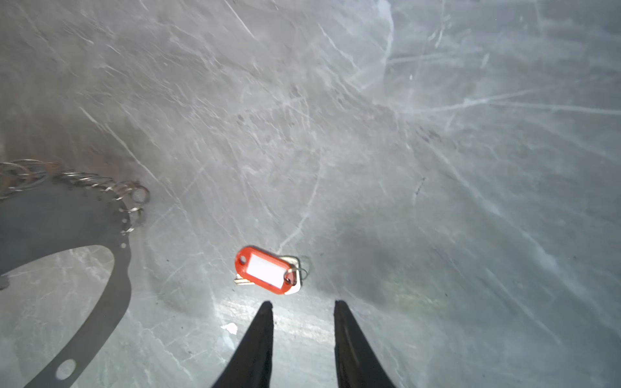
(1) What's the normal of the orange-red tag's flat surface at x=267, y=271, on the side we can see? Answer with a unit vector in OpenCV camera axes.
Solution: x=-0.14, y=-0.12, z=-0.98
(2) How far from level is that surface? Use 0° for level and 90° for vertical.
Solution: 2 degrees
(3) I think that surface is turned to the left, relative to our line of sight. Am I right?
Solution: yes
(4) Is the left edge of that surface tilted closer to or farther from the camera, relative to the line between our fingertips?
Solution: farther
